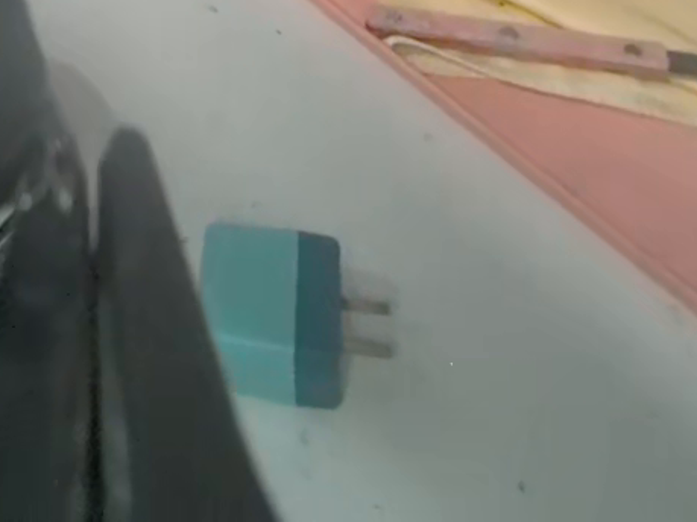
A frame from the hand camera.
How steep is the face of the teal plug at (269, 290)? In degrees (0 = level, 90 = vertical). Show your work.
Normal (right, down, forward): x=0.02, y=-0.57, z=-0.82
Up: x=0.04, y=-0.54, z=-0.84
Result: 2°
